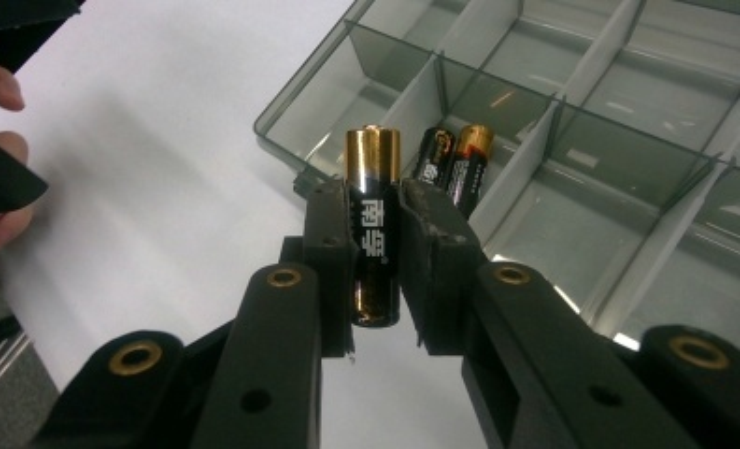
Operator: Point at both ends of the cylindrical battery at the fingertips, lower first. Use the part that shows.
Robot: x=377, y=326 and x=372, y=126
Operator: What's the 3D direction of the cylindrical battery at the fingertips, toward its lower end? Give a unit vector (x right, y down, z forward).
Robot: x=0.03, y=0.99, z=0.16
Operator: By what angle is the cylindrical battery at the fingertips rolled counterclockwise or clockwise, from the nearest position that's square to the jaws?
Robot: counterclockwise by 2 degrees
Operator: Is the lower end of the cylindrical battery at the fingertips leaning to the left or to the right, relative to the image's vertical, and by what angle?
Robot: to the right by 1 degree
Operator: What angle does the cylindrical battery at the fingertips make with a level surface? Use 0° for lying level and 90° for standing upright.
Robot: 29 degrees
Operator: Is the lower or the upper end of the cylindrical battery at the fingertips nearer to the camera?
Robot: the upper end
